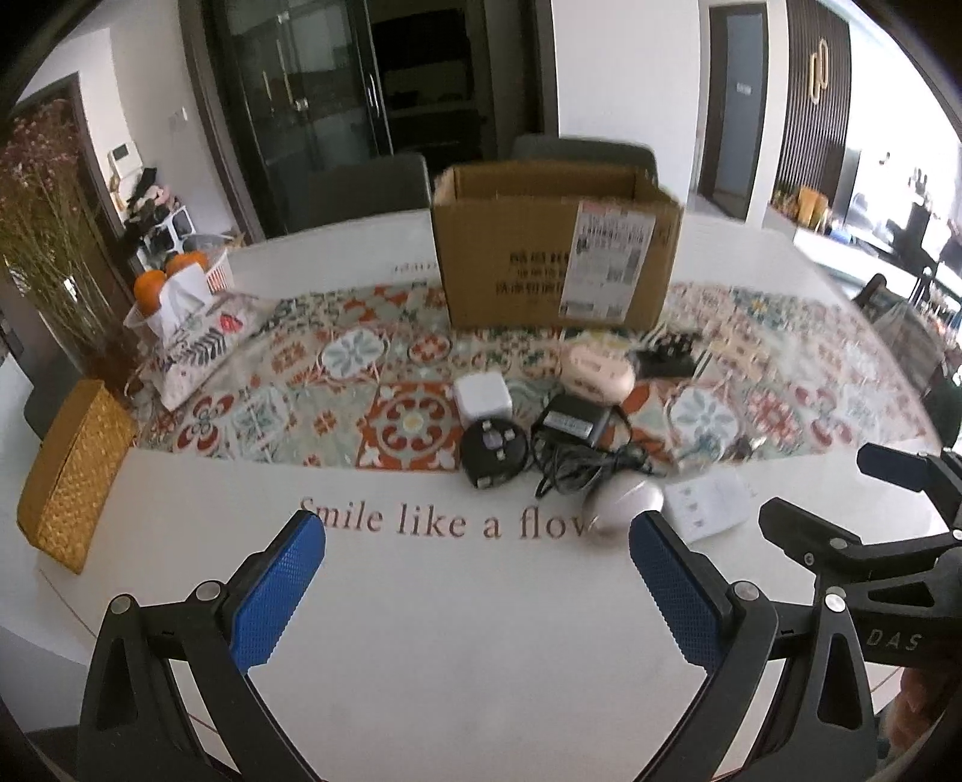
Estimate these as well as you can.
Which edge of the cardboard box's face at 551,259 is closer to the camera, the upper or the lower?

the upper edge

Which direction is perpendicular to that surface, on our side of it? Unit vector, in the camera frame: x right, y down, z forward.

[-0.05, 0.75, -0.66]

